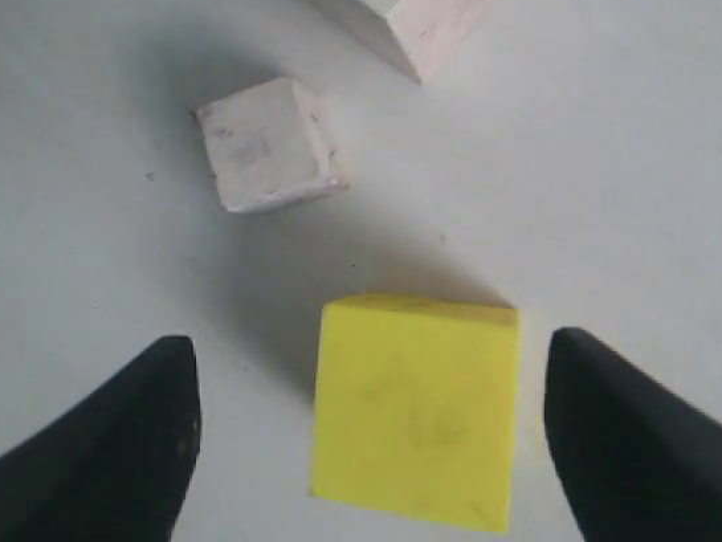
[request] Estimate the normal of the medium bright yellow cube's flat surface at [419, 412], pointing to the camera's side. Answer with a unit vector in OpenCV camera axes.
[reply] [-0.23, 0.05, -0.97]
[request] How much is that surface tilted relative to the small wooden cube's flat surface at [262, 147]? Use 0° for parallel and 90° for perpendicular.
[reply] 2°.
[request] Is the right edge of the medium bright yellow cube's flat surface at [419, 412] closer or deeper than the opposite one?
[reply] Closer.
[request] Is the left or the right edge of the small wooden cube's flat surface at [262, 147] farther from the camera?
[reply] Left.
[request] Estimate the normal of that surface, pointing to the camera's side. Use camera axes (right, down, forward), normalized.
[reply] [-0.26, 0.05, -0.97]
